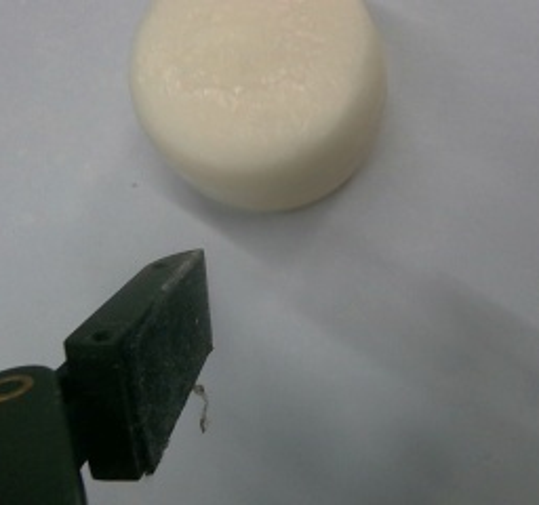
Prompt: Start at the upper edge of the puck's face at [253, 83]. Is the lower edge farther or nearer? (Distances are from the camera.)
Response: Nearer.

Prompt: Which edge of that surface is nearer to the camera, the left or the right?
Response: The right edge.

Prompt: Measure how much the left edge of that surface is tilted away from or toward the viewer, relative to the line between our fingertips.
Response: Away from the viewer by 4 degrees.

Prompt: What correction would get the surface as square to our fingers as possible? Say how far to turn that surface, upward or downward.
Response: Turn it downward by 26 degrees.

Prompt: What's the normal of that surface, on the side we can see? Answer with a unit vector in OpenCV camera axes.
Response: [-0.22, -0.14, -0.97]

